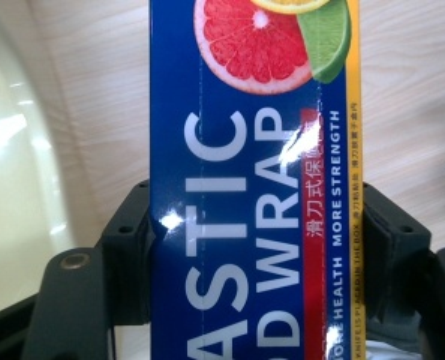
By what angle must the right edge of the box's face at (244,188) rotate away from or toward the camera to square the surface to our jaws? 0°
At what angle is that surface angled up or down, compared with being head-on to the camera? up by 1°
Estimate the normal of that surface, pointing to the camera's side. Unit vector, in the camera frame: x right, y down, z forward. x=0.02, y=-0.05, z=-1.00
